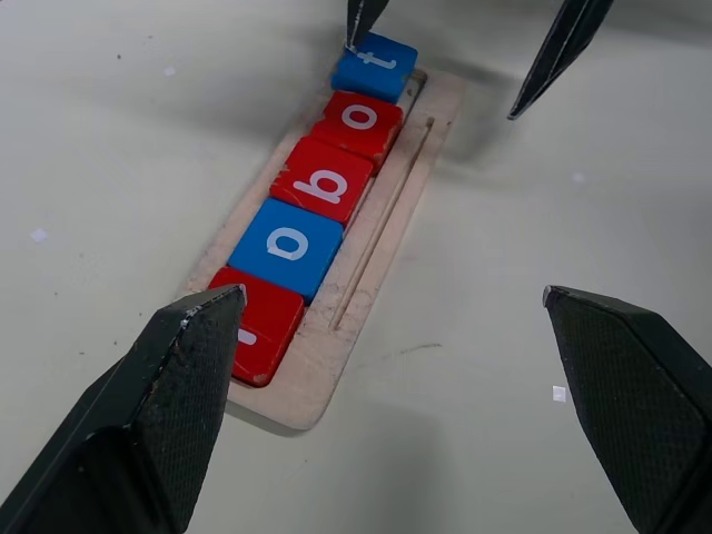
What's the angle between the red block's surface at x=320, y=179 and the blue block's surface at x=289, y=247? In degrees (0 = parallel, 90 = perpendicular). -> 2 deg
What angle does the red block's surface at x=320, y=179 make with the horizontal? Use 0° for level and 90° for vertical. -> 4 deg
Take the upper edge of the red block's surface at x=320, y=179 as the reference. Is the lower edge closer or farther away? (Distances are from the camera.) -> Closer
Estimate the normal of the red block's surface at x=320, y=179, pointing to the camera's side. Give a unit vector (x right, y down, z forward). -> [0.11, -0.42, -0.90]
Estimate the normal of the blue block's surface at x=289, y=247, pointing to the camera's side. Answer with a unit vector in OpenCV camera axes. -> [0.10, -0.46, -0.88]
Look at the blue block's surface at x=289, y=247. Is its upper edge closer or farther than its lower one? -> Farther
